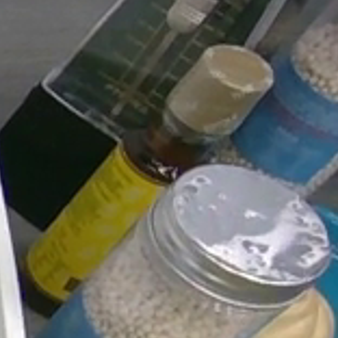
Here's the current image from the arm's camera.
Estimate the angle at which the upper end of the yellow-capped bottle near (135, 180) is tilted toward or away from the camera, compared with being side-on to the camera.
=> Toward by 35°
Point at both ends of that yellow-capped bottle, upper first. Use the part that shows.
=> (256, 54) and (31, 289)
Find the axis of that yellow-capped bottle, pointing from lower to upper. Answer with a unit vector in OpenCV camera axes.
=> x=0.54, y=-0.64, z=-0.55
